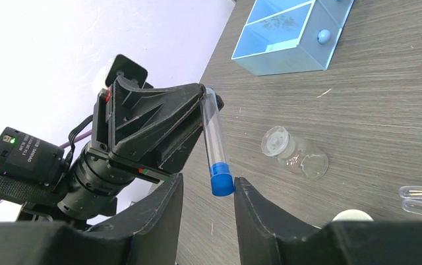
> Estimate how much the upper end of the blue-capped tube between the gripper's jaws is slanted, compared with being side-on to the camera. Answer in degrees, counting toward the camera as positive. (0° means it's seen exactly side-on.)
-41
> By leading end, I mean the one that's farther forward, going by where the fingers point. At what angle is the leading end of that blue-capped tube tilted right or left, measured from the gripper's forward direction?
Left by 7°.
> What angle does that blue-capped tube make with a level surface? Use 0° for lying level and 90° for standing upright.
3°.
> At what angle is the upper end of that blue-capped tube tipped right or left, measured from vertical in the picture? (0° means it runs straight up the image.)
Left by 10°.
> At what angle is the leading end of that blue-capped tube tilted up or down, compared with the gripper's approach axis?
Up by 3°.
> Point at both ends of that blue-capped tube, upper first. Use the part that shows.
<205, 88> and <224, 196>
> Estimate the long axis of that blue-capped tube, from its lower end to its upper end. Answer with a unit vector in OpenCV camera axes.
(-0.12, -0.74, 0.66)
